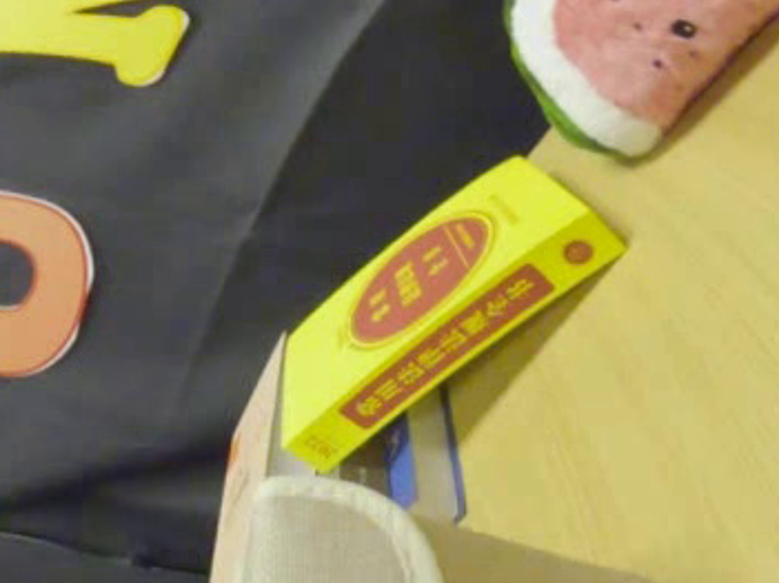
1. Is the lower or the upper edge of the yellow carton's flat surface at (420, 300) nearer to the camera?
The lower edge.
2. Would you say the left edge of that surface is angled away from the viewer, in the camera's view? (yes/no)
Yes.
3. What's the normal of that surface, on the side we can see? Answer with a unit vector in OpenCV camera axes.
x=-0.70, y=-0.61, z=-0.38
